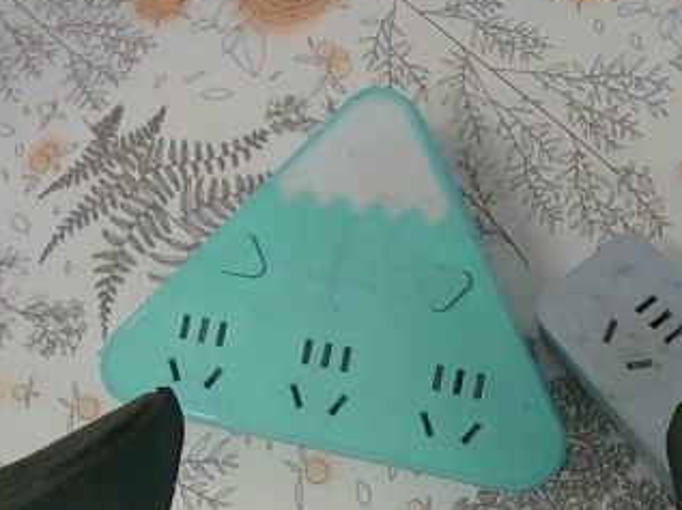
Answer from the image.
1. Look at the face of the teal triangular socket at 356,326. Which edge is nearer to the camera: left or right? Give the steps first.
Normal (right, down, forward): [-0.28, -0.18, -0.94]
Result: Right
